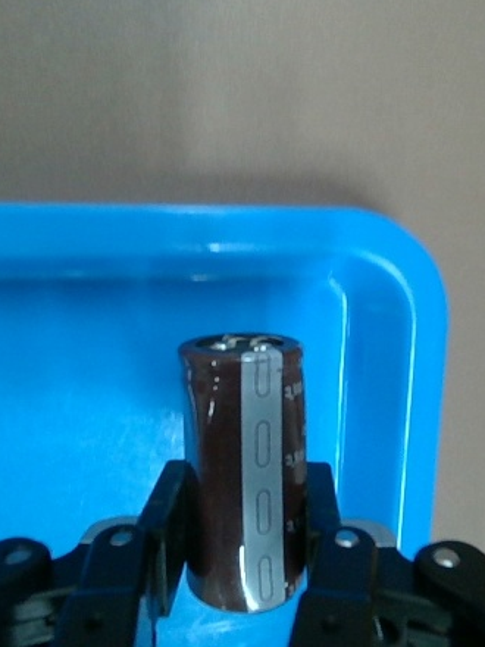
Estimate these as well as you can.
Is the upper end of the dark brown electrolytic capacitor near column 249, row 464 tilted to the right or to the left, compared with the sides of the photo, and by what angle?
2 deg left

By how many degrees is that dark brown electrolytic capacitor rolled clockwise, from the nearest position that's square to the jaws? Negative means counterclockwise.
0

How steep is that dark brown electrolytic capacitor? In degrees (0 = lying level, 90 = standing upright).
7 deg

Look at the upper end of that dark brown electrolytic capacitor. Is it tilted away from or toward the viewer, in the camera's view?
toward

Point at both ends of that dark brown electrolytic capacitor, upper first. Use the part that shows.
column 245, row 334 and column 254, row 610

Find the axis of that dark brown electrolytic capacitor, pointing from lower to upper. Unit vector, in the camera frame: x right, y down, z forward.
(-0.03, -0.99, -0.11)

